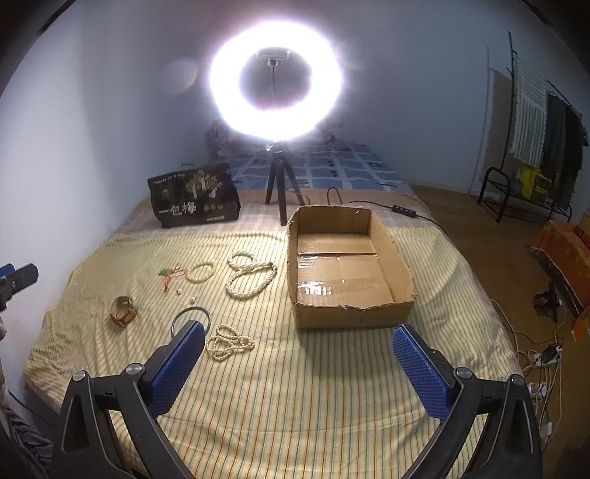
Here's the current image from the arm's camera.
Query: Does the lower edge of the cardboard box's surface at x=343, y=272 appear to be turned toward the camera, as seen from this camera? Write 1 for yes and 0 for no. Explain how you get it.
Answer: Normal (right, down, forward): x=-0.03, y=-0.82, z=-0.57
Result: 1
